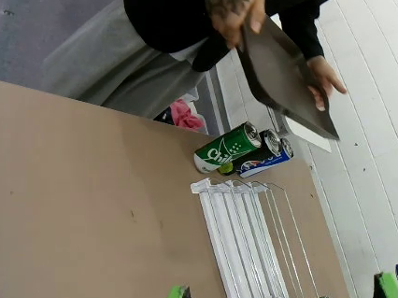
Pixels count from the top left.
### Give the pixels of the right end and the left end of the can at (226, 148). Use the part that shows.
(257, 132) and (195, 165)

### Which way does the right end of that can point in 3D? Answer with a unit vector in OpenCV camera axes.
x=0.74, y=-0.42, z=-0.54

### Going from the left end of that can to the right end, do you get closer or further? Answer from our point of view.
closer

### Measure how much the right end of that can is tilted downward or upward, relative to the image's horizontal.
28 degrees up

